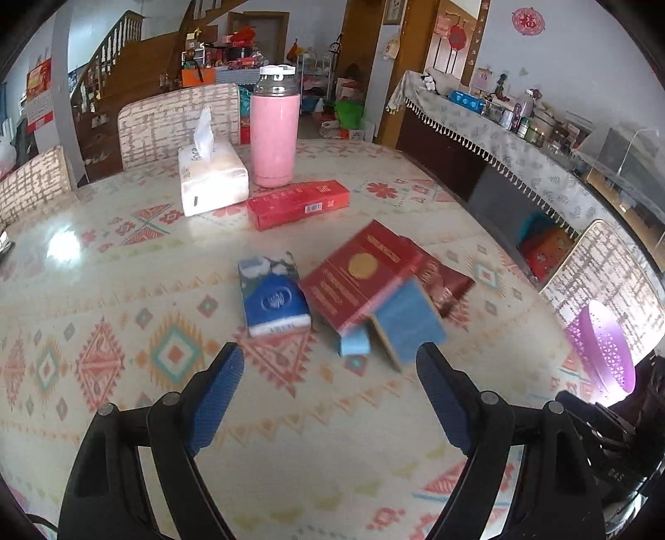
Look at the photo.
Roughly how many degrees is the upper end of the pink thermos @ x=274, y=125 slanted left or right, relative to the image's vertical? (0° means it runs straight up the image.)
3 degrees right
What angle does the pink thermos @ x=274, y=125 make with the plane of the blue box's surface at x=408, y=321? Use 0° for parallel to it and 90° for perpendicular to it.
60 degrees
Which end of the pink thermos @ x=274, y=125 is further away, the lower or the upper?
lower
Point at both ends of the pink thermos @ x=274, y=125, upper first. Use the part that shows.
x=279, y=64 and x=272, y=188
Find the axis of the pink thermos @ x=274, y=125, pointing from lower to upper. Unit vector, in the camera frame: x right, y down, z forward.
[0.13, -0.72, -0.68]
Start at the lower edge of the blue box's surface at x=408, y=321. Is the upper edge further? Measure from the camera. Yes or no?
yes
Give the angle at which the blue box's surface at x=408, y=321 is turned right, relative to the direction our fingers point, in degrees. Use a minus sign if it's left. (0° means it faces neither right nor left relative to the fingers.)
-10
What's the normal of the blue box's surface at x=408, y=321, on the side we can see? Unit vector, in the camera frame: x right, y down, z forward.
[-0.12, -0.35, -0.93]
